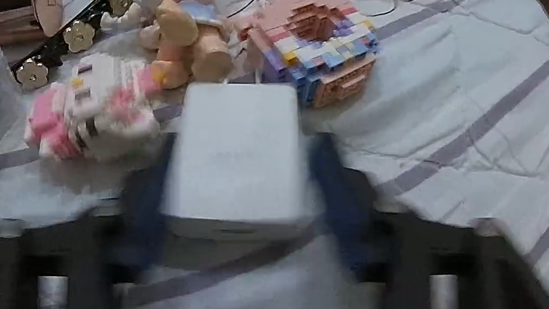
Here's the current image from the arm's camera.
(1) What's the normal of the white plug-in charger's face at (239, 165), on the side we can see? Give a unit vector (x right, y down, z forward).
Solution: x=0.05, y=-0.43, z=-0.90
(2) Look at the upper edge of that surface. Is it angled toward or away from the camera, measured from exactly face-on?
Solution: Away
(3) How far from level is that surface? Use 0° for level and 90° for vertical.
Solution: 1°
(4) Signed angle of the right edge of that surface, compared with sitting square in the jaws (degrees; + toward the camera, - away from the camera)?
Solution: 2
